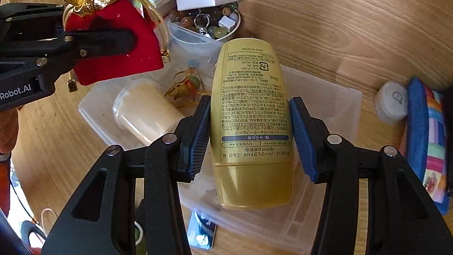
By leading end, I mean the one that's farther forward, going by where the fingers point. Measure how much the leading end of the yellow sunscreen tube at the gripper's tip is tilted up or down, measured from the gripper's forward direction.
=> Up by 41°.
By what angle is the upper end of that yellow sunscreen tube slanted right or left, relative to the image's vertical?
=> Left by 4°.
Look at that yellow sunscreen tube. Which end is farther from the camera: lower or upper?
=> Upper.
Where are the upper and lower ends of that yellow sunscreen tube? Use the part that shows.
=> column 246, row 38 and column 257, row 208
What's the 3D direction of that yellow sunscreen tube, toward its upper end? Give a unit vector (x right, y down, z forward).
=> [-0.01, -0.97, 0.23]
